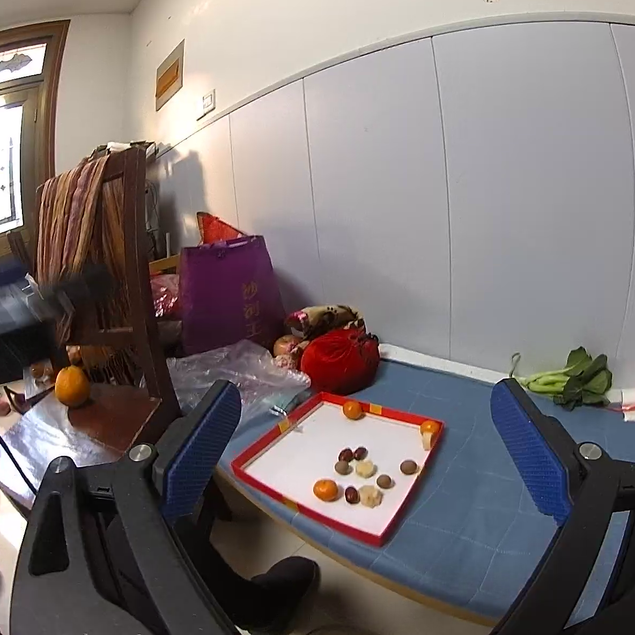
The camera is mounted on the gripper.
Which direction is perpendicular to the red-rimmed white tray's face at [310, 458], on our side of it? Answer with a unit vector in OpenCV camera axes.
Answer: (-0.09, -0.94, -0.34)
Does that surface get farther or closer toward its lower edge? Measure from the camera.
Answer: Closer
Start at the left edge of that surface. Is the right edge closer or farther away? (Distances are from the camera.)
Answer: Closer
